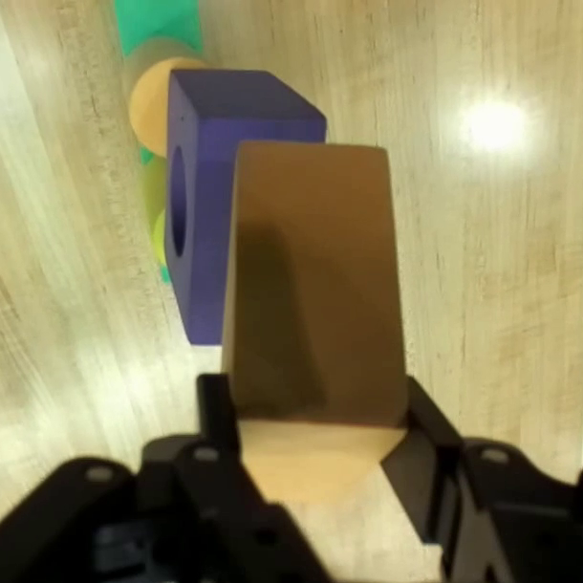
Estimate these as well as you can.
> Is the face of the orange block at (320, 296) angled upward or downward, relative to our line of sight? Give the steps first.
Normal (right, down, forward): [0.12, -0.43, -0.90]
Result: upward
